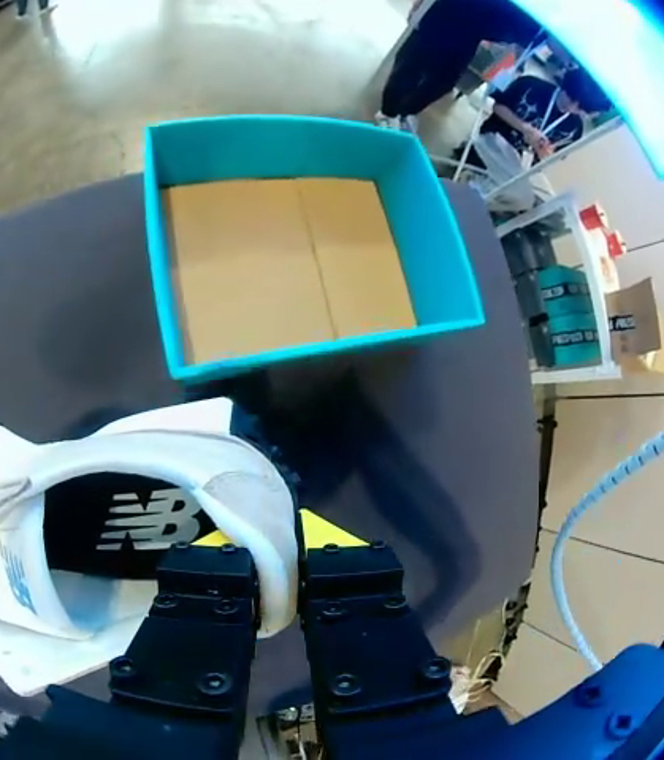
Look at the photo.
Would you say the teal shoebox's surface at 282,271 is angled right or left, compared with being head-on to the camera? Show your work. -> Normal (right, down, forward): (0.39, -0.05, -0.92)
Result: Right.
